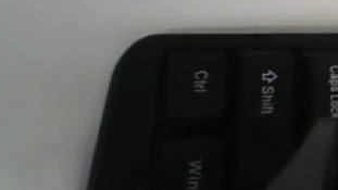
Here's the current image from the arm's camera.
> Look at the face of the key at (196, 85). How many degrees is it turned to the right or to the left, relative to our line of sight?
left by 14 degrees
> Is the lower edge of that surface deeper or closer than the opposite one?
closer
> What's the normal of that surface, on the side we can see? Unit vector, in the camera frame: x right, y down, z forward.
[-0.27, -0.30, -0.91]
